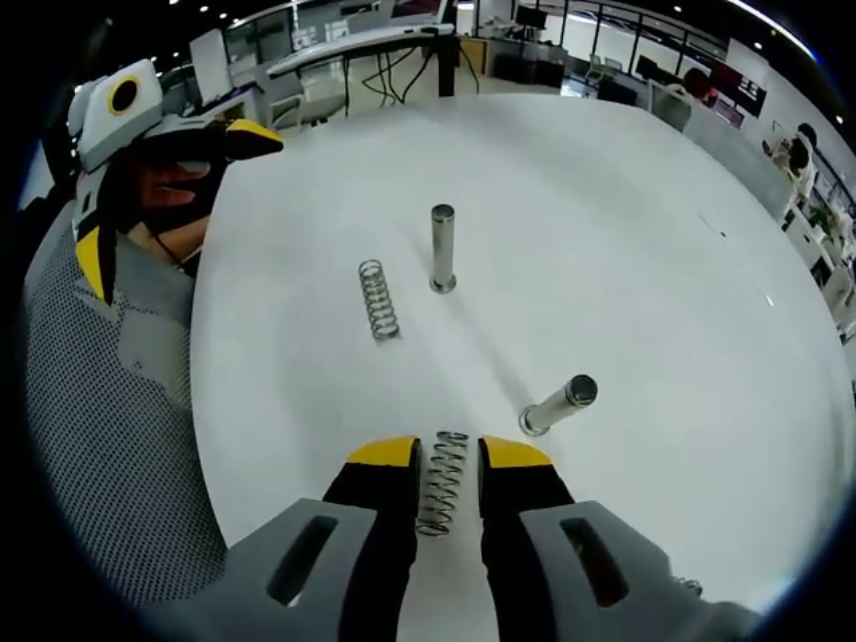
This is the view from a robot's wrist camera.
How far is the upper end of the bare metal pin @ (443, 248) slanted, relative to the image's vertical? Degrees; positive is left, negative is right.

-1

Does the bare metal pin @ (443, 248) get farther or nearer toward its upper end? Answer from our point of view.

nearer

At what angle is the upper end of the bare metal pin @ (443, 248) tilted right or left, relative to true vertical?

1 degree right

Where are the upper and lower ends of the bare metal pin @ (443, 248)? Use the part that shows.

(443, 205) and (442, 292)

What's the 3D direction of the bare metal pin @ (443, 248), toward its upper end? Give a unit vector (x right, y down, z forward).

(-0.04, -0.49, -0.87)

